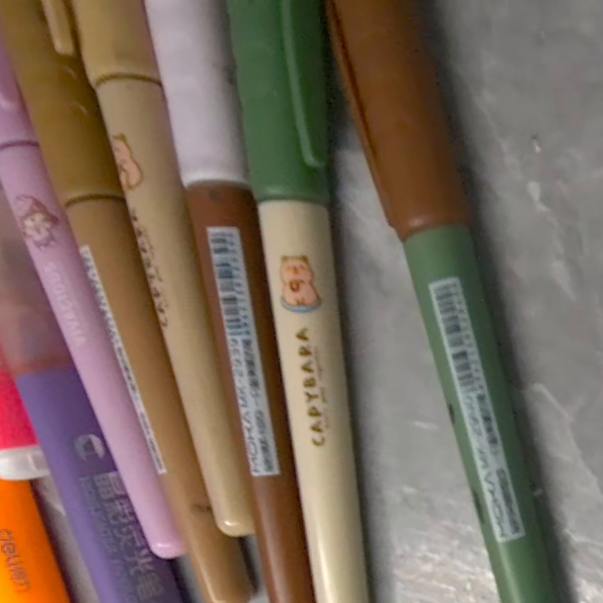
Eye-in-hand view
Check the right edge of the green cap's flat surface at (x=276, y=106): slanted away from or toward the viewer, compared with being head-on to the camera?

toward the viewer

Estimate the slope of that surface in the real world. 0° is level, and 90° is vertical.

6°

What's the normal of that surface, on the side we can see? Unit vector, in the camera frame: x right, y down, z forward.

x=-0.55, y=-0.06, z=-0.83

